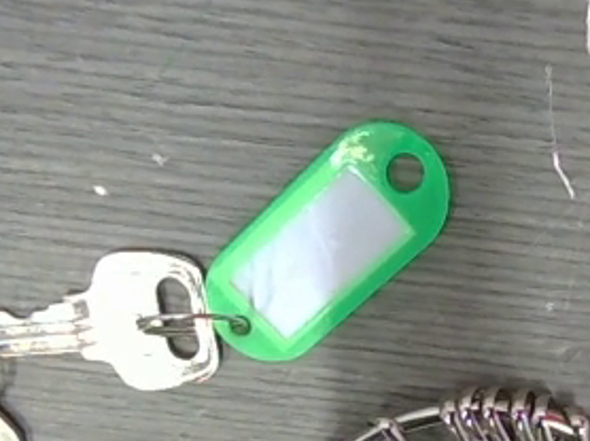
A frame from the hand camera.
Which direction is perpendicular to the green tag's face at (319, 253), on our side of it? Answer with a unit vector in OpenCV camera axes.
x=-0.18, y=0.15, z=-0.97
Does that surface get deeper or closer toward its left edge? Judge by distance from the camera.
deeper
